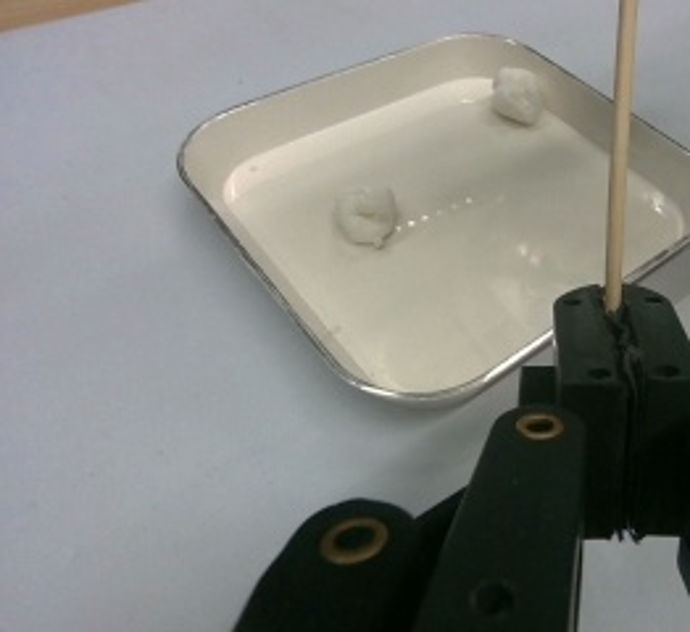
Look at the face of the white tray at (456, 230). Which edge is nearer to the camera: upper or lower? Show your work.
Normal (right, down, forward): [-0.19, -0.59, -0.78]
Result: lower
